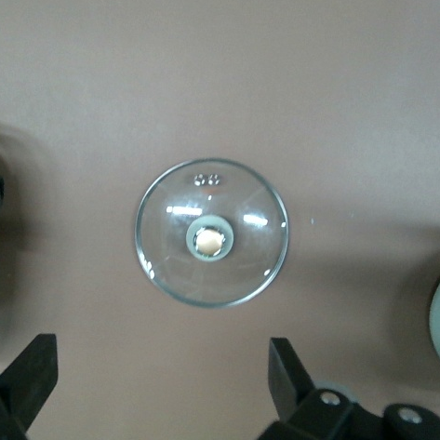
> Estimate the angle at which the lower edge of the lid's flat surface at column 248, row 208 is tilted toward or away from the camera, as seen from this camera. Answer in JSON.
{"direction": "away", "degrees": 7}
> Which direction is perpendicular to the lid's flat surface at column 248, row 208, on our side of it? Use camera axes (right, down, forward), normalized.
(0.02, 0.15, -0.99)
